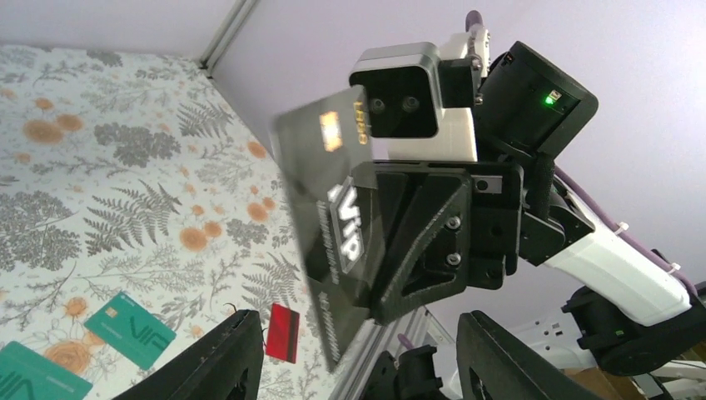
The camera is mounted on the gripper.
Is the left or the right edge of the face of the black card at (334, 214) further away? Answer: right
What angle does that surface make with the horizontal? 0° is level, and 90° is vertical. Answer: 39°
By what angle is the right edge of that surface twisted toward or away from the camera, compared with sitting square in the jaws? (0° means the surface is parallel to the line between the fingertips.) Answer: away by 65°
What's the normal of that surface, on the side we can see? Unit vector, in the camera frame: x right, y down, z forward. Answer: [0.89, 0.06, -0.45]
